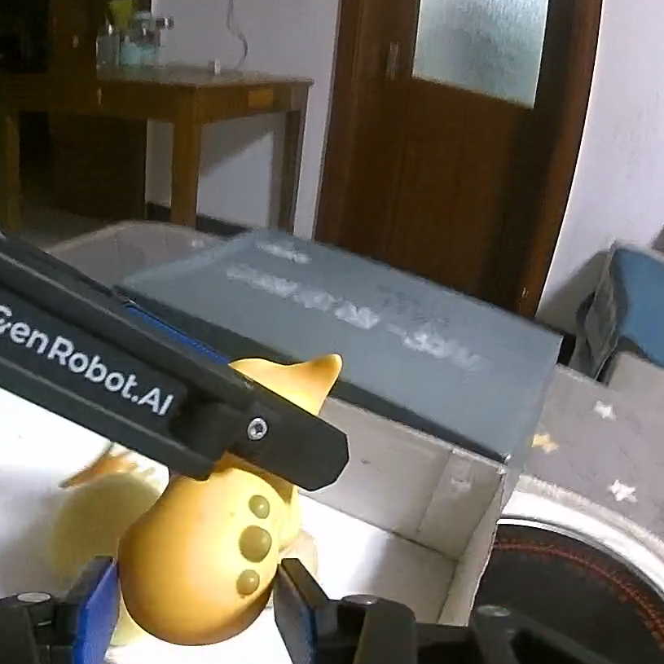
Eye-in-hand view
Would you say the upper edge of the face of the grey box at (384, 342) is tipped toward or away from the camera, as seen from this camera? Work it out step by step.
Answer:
Normal (right, down, forward): (0.17, -0.88, -0.44)
Result: away
